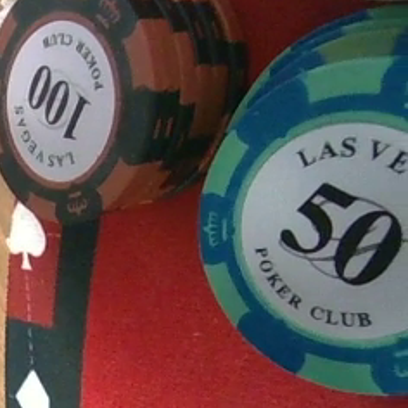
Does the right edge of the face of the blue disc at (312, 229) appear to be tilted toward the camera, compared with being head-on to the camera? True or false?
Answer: True.
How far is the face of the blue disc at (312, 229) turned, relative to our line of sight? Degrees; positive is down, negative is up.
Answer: 8
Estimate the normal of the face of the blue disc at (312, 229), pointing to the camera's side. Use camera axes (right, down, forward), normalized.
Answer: (-0.62, 0.10, -0.78)
